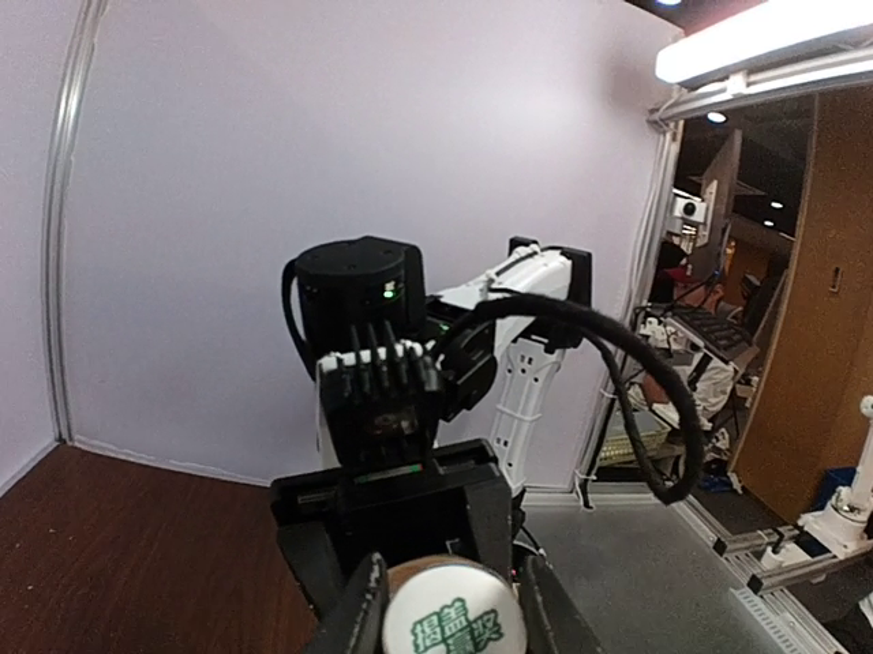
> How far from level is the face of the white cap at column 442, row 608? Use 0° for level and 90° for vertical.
28°
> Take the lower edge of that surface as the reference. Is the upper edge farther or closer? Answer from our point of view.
Farther
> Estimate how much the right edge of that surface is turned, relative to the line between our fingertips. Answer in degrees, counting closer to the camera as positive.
-2
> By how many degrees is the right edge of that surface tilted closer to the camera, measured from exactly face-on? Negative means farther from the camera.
-1
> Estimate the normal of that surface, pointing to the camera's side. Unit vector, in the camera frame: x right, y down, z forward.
x=0.01, y=-0.78, z=-0.63
